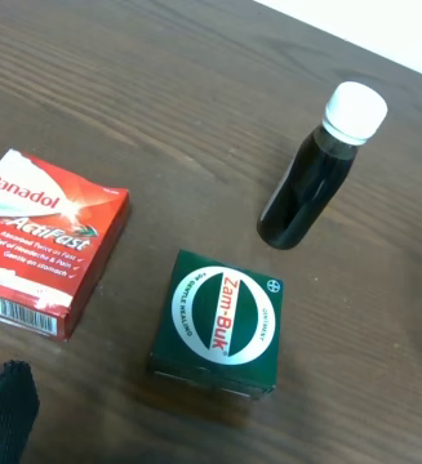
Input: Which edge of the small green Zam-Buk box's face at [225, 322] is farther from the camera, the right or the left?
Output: The right edge.
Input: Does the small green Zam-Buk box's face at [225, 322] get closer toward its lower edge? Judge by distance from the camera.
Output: Yep.
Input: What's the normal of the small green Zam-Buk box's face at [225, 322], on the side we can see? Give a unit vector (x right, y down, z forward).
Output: (0.26, -0.58, -0.78)
